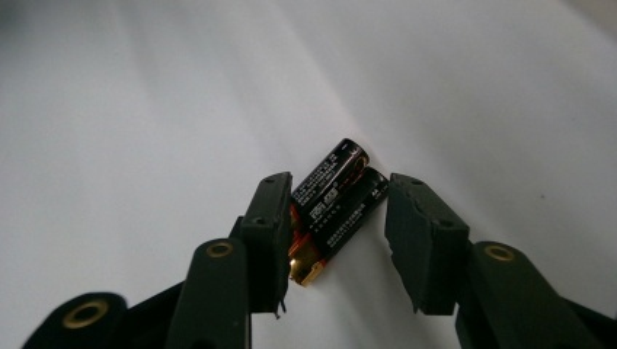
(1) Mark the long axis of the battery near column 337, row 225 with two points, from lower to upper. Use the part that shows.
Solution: column 289, row 276 and column 383, row 176
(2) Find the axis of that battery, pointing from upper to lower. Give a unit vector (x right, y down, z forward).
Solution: [-0.68, 0.73, -0.04]
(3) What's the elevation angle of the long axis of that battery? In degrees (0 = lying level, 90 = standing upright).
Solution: 3°
